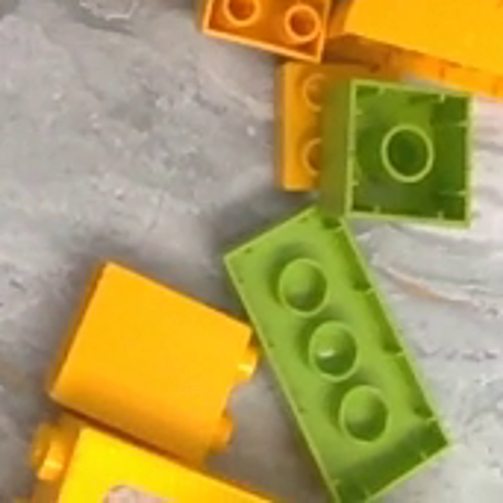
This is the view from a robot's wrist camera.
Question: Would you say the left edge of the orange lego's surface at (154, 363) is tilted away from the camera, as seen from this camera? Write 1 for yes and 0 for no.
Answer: 0

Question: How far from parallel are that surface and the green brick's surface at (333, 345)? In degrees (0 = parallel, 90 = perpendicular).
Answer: 2°

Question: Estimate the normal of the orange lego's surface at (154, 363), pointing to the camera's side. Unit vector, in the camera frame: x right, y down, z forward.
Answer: x=0.25, y=0.04, z=-0.97

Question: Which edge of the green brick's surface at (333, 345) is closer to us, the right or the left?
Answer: left

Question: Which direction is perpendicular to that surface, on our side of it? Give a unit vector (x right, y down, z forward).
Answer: x=0.21, y=0.05, z=-0.98

